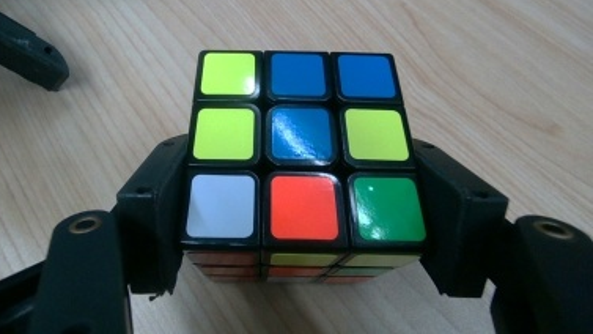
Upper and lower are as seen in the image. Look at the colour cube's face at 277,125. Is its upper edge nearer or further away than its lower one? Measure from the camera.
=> further away
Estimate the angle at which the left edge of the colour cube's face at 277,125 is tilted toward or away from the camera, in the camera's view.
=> 3° toward the camera
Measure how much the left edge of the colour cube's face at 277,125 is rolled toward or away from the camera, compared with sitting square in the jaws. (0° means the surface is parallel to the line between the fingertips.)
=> 0°
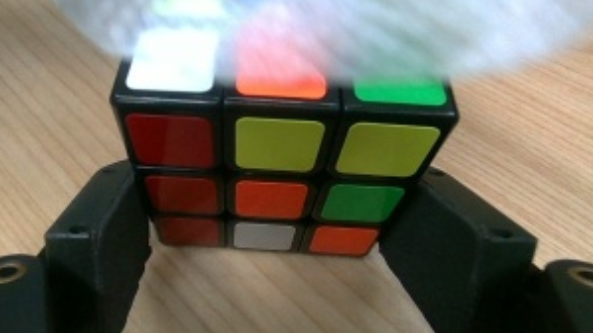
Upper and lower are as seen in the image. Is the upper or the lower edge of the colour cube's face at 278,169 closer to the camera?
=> the upper edge
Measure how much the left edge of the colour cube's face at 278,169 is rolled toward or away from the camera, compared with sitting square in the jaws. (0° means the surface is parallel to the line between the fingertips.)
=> 4° away from the camera
